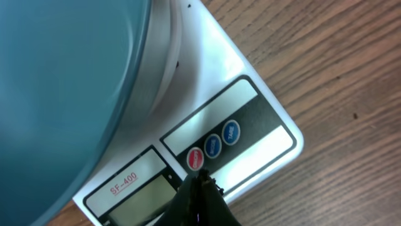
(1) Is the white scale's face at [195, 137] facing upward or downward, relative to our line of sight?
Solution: down
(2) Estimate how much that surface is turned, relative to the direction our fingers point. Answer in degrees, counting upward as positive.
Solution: 19
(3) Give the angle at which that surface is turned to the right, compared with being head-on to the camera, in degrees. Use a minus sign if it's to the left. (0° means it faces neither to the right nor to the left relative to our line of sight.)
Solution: -7
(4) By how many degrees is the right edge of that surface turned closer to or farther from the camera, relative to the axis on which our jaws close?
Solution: 5° closer
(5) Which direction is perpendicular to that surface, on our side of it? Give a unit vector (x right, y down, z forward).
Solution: [-0.09, 0.12, -0.99]
